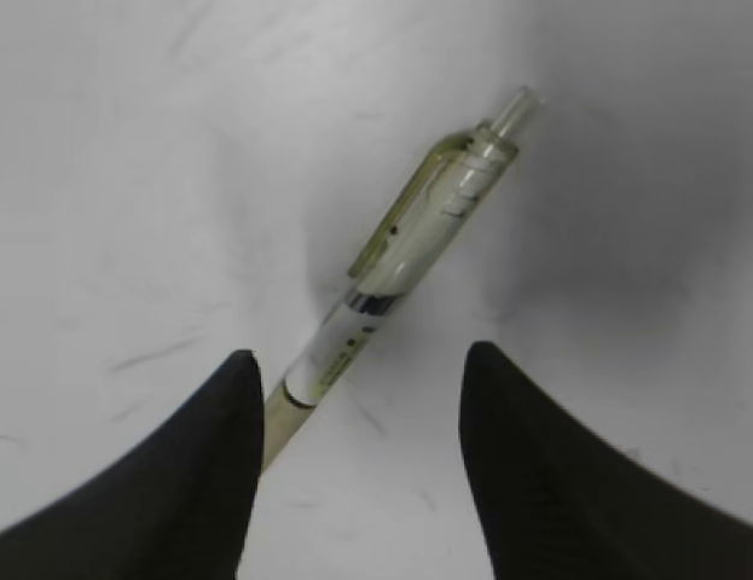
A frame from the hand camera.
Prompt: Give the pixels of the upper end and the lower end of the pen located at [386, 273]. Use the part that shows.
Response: [524, 86] and [250, 459]

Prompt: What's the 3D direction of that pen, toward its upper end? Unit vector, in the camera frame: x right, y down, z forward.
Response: (0.55, -0.75, -0.36)

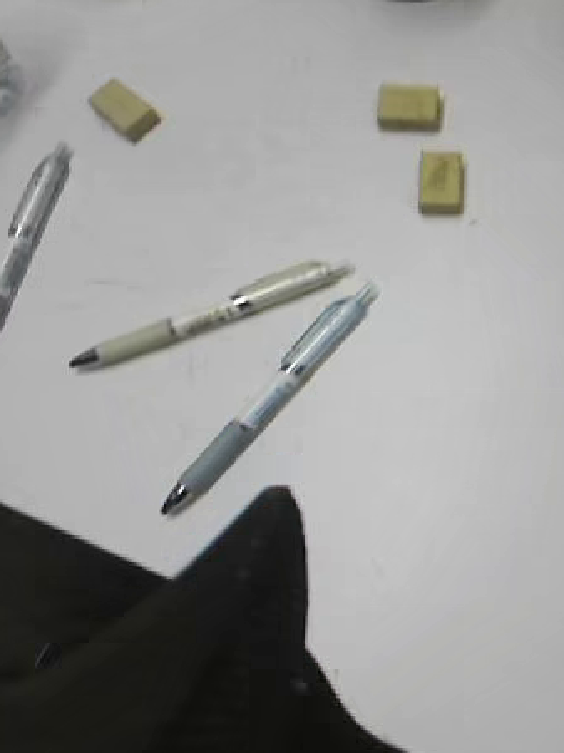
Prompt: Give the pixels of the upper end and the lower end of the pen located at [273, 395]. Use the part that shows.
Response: [371, 283] and [167, 516]

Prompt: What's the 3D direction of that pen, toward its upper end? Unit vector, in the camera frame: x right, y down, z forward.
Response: (0.65, -0.76, 0.06)

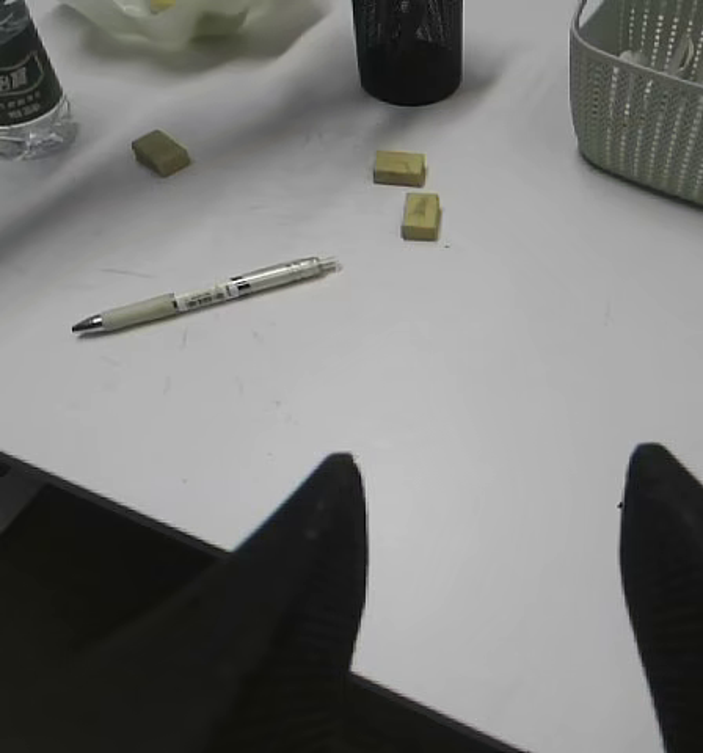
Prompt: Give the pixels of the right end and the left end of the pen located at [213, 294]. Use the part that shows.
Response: [338, 260] and [73, 331]

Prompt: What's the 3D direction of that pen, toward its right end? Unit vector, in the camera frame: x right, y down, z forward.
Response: (0.95, -0.30, 0.08)

